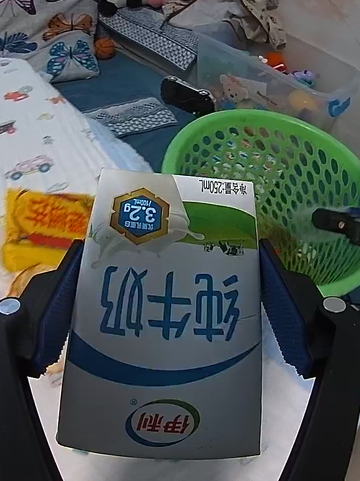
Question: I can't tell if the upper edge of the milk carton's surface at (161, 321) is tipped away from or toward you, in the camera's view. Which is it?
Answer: Away.

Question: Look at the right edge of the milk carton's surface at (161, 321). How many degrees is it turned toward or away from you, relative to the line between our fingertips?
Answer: 2 degrees away.

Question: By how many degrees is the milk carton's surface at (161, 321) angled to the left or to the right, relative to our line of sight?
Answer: 2 degrees right.

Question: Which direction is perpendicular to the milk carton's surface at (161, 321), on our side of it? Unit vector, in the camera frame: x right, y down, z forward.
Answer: [0.09, -0.43, -0.90]

